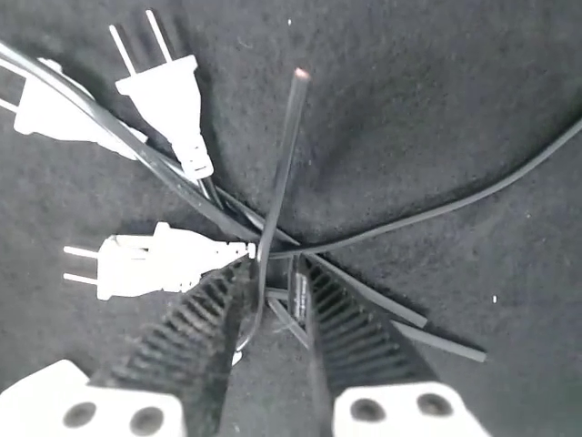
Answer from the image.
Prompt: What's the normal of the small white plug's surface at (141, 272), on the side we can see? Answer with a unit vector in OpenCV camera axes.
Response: (0.12, 0.44, -0.89)

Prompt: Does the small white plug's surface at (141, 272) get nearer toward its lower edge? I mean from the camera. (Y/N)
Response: N

